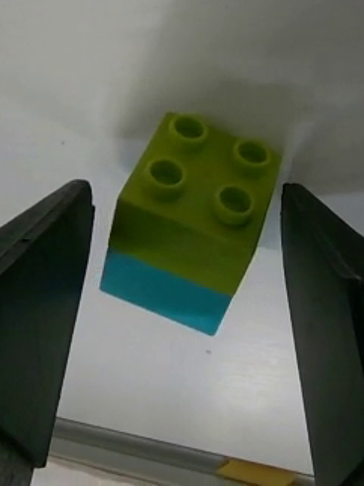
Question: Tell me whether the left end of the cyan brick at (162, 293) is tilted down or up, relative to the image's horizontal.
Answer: up

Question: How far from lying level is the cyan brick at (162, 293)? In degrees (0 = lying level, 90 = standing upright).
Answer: 1 degree

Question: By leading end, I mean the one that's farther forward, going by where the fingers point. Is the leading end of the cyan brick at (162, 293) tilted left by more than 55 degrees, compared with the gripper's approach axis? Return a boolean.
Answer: true

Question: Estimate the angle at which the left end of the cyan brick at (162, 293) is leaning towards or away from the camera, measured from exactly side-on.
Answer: 0 degrees

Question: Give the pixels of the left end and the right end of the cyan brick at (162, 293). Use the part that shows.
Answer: (101, 268) and (224, 319)

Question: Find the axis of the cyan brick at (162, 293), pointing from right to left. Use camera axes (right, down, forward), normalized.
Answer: x=-0.93, y=-0.38, z=0.00

